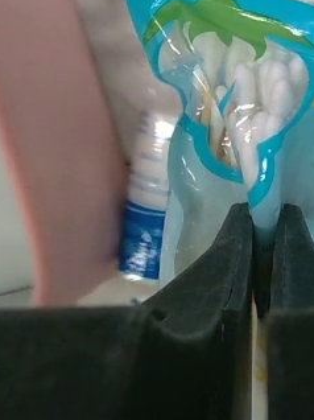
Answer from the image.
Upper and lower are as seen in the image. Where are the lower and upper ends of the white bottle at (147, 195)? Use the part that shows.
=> (138, 280) and (155, 112)
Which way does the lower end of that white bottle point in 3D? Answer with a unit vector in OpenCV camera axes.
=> x=-0.08, y=0.98, z=0.17
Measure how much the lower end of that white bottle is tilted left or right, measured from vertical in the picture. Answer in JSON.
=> {"direction": "left", "degrees": 6}
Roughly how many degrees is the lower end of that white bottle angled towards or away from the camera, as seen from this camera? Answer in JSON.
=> {"direction": "away", "degrees": 9}
